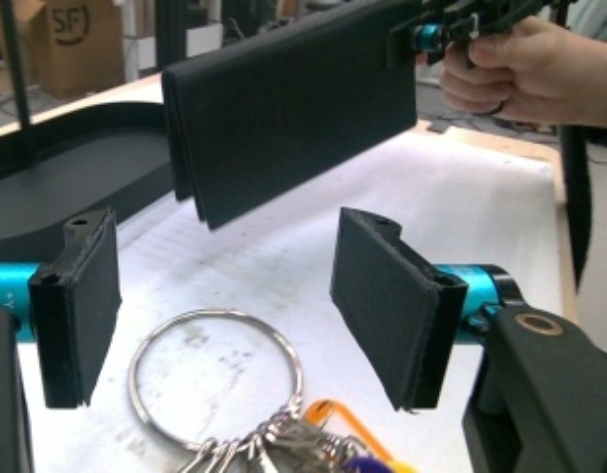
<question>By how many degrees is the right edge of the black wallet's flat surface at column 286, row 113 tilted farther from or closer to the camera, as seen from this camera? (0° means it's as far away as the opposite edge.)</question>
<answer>farther by 36 degrees</answer>
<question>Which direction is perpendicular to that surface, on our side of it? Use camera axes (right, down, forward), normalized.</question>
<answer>(0.61, 0.32, -0.73)</answer>
